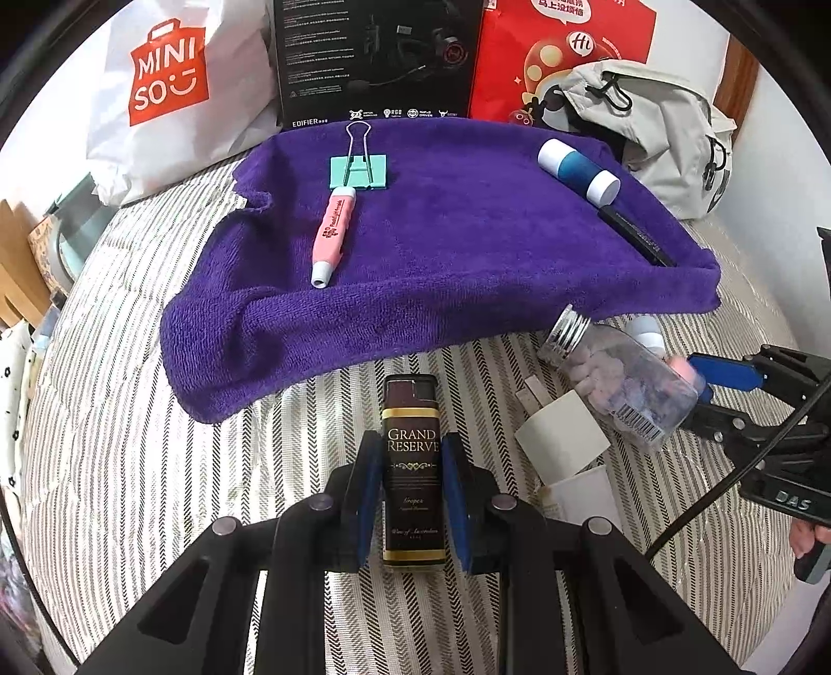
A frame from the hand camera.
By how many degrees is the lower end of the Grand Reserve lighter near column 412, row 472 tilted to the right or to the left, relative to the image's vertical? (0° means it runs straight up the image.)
Right by 2 deg
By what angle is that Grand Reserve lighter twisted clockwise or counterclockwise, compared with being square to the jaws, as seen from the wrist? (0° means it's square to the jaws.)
CCW by 3 deg
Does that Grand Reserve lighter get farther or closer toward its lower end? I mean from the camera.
Closer
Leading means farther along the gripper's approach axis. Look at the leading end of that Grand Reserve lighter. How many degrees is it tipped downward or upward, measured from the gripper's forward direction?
Up by 47 deg
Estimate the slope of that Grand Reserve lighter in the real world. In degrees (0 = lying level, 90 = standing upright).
1 deg
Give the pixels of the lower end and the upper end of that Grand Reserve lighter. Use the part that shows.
column 416, row 570 and column 409, row 374
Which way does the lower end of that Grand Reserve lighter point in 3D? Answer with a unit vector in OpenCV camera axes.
x=0.04, y=0.85, z=-0.53
